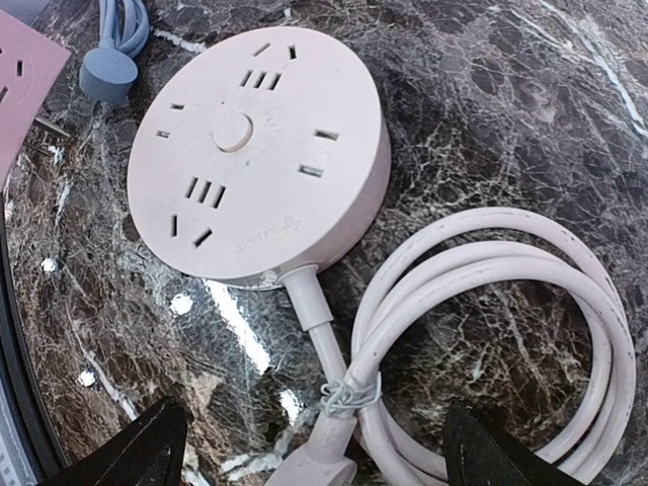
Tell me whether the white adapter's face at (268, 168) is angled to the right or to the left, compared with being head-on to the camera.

left

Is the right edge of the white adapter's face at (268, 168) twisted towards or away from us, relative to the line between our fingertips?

towards

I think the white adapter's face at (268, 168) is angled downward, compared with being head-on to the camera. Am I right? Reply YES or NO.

NO

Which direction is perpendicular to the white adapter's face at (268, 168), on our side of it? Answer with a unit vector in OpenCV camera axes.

(-0.25, -0.20, -0.95)

